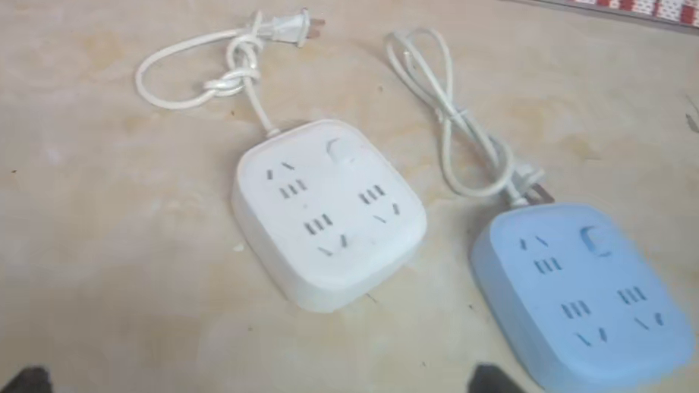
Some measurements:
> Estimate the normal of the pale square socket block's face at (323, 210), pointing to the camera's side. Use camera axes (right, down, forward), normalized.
[0.30, -0.56, -0.77]
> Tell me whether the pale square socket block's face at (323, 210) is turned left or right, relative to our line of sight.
right
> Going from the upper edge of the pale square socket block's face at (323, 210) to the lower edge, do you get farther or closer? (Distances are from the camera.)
closer
